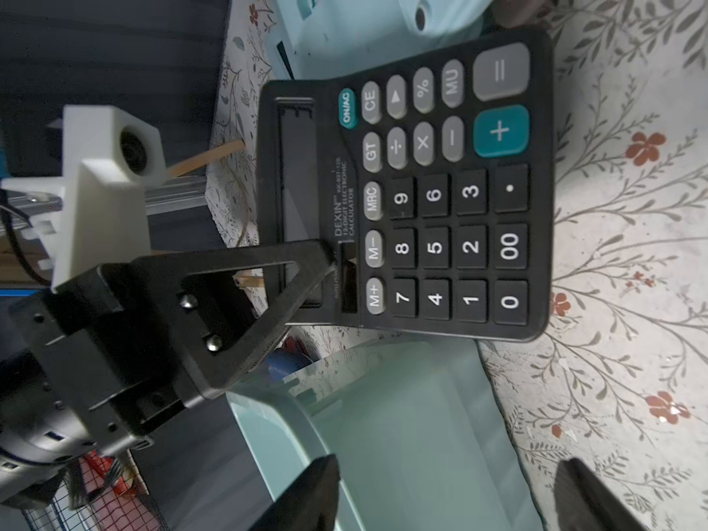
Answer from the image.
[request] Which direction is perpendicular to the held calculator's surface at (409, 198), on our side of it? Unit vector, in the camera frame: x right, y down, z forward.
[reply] [-0.64, 0.02, -0.77]
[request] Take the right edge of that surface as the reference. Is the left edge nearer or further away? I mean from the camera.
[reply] Further away
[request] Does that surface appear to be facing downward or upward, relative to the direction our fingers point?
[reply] Upward
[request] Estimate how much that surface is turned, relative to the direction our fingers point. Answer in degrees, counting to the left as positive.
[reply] 25
